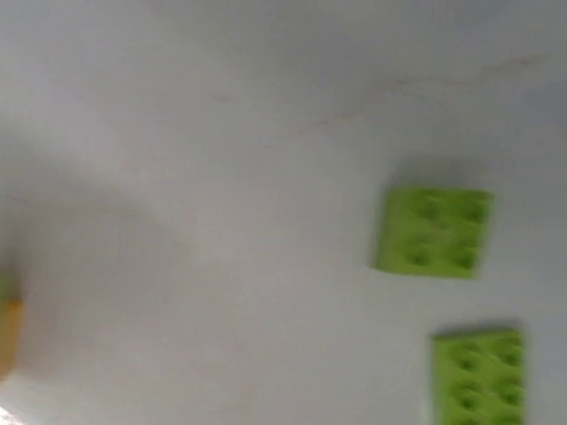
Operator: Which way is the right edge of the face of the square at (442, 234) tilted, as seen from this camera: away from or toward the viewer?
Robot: away from the viewer
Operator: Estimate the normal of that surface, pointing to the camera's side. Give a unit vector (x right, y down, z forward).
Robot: x=0.20, y=-0.02, z=-0.98
